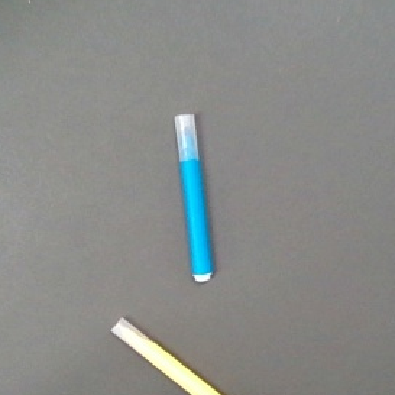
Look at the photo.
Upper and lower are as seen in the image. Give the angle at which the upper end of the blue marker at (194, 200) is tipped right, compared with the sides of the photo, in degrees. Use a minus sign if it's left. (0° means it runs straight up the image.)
-7

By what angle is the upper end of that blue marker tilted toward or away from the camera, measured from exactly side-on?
3 deg toward

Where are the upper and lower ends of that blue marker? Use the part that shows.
(184, 114) and (204, 281)

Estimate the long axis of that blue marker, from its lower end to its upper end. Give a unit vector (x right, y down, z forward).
[-0.11, -0.99, -0.05]

